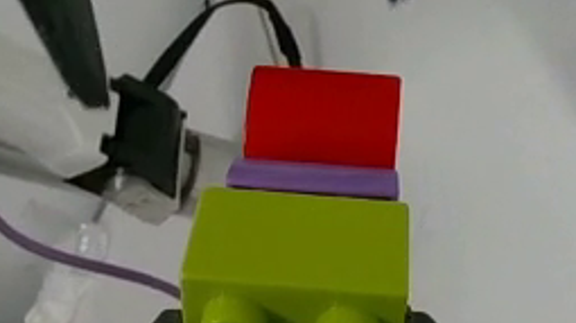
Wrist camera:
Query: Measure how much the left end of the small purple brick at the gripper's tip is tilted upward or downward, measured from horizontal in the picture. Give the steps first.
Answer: Ends: left (227, 172); right (399, 185)
Result: 4° up
